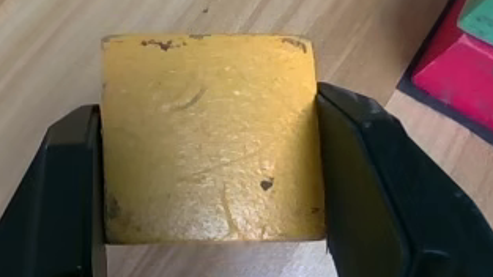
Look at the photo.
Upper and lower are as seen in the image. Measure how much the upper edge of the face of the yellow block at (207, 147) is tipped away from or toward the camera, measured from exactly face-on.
8 degrees away

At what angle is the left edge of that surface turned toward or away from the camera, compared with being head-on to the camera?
8 degrees toward

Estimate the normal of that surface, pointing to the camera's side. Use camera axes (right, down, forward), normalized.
(0.20, -0.15, -0.97)

